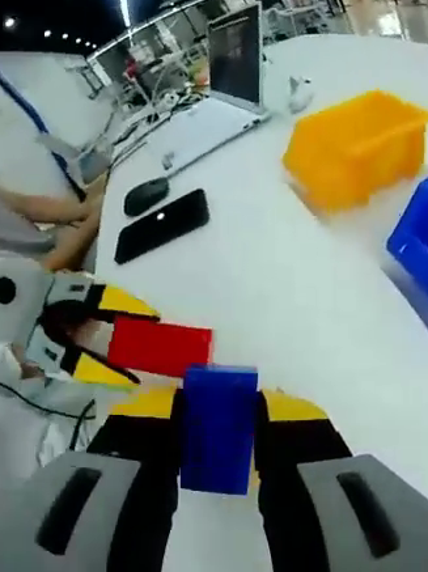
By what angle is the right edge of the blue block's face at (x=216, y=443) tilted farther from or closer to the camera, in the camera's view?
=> 8° closer.
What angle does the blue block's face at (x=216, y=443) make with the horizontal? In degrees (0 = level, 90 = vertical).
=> 32°.
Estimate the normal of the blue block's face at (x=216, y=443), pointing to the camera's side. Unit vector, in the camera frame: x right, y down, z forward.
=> [-0.14, -0.11, -0.98]
